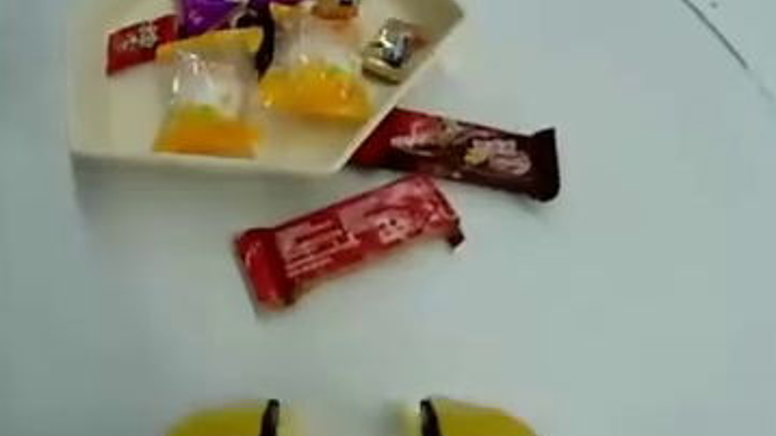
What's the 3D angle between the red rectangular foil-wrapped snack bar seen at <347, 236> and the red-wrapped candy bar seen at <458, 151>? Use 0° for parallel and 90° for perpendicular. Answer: 34 deg
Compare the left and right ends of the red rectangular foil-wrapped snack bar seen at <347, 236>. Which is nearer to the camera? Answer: left
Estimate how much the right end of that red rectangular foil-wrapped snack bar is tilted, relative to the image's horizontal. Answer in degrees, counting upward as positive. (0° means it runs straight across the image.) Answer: 23
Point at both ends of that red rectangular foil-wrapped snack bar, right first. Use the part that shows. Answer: <448, 192> and <246, 279>
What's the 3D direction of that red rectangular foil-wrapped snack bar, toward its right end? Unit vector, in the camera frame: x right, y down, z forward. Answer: (0.89, -0.39, 0.25)
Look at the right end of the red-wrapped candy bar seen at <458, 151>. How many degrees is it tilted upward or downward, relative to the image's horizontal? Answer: 9 deg down
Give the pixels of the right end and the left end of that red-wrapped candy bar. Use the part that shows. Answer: <561, 169> and <353, 135>
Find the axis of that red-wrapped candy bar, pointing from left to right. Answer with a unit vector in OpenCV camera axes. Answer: (0.99, 0.15, 0.03)
